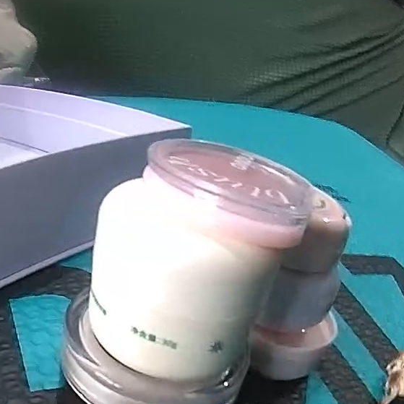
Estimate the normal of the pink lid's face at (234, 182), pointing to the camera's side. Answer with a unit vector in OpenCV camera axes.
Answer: [0.26, -0.89, -0.39]
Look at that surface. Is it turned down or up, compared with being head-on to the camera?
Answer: up
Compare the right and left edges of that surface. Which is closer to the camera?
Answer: left
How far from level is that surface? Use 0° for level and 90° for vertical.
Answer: 5°
